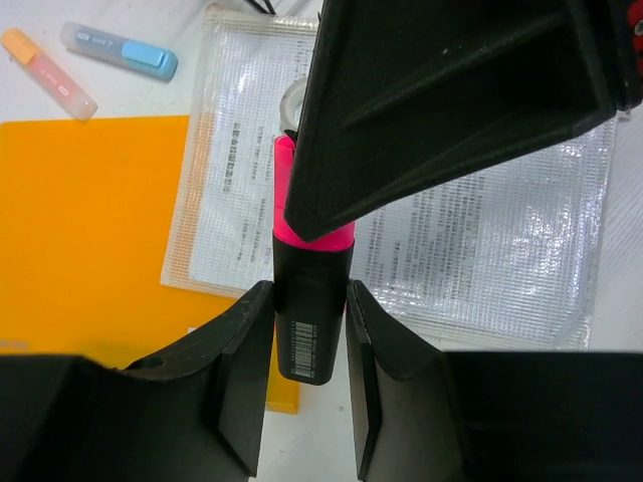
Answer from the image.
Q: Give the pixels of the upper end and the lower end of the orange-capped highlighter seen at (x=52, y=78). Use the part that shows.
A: (x=6, y=30) and (x=89, y=117)
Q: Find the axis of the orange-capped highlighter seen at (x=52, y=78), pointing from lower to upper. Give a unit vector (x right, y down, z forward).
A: [-0.70, -0.71, 0.11]
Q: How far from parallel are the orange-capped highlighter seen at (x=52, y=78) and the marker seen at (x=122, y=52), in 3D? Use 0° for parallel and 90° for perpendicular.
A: 24 degrees
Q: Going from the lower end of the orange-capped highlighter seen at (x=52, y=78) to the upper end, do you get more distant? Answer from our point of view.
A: yes
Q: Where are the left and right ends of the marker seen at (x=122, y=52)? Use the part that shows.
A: (x=60, y=32) and (x=176, y=69)
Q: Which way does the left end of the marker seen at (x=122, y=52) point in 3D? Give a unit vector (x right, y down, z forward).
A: [-0.90, -0.36, 0.23]
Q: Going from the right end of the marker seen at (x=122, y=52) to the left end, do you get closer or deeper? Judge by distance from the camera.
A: deeper
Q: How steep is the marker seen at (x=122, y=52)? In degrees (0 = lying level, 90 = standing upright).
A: 2 degrees
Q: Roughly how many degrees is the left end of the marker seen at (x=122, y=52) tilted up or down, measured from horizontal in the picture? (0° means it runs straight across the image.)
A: 17 degrees up
